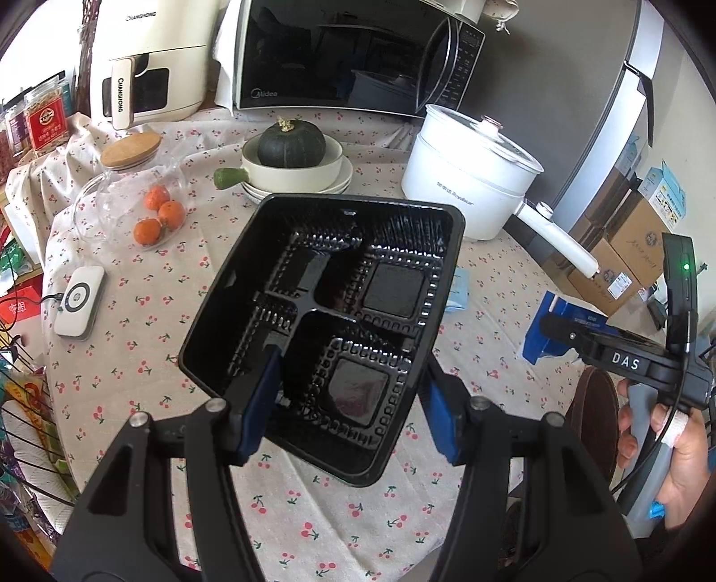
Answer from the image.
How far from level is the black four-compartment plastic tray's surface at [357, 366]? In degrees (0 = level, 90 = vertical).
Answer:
35 degrees
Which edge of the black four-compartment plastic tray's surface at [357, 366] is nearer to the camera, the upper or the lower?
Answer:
the lower edge
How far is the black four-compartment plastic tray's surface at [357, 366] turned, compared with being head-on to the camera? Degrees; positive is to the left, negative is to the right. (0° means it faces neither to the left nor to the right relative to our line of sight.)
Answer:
18
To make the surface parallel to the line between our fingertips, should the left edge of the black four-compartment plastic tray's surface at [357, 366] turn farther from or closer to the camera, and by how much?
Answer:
turn it 21 degrees closer to the camera
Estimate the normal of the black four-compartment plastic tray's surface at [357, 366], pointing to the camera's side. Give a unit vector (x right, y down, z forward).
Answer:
x=-0.30, y=-0.40, z=-0.87
